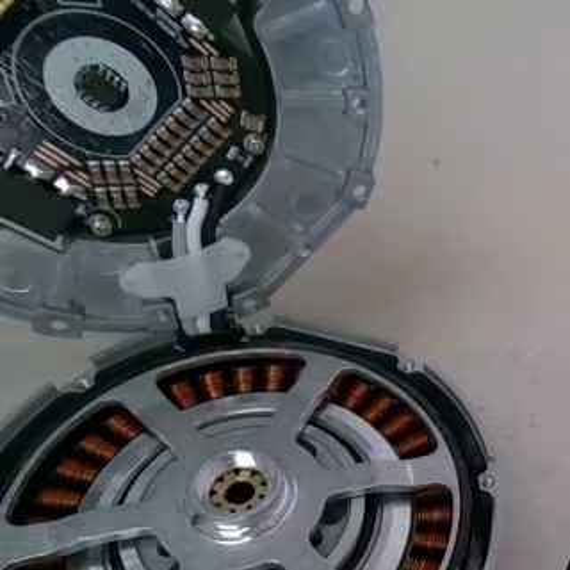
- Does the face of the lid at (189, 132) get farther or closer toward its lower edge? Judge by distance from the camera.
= Farther.
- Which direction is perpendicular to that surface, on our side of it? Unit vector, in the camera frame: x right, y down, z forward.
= (0.12, 0.43, -0.90)
